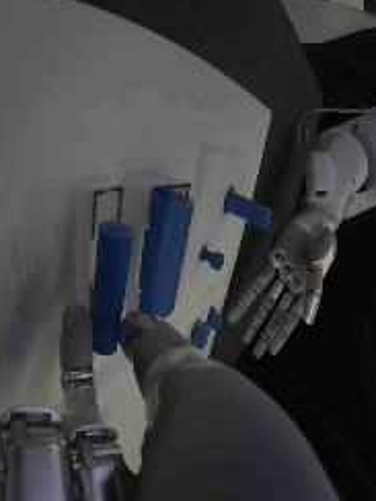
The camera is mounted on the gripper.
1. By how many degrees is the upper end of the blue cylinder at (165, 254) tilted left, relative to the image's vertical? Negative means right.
-11
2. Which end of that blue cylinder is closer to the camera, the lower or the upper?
Upper.
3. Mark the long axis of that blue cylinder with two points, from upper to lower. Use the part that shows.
(177, 191) and (154, 315)
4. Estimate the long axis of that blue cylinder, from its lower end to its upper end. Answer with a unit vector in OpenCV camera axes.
x=0.25, y=-0.92, z=-0.31
